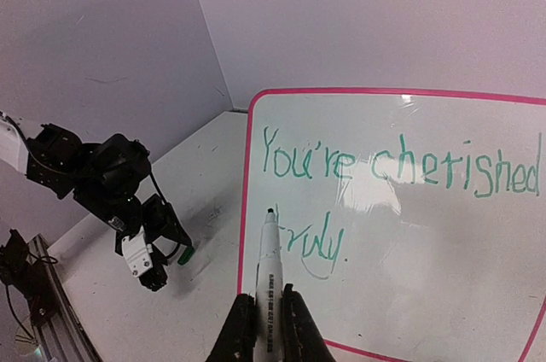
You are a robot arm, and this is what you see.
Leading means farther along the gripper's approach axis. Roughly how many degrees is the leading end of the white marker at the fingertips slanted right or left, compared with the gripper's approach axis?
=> 1° right
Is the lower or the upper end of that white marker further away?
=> upper
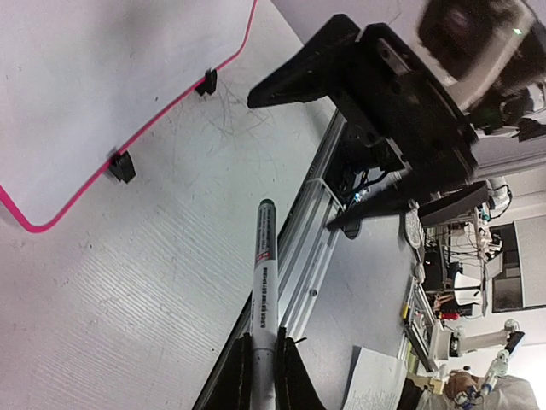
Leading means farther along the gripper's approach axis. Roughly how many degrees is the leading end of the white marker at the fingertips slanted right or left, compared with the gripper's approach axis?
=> 2° right
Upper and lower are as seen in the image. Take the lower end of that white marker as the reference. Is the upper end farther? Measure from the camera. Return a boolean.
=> true
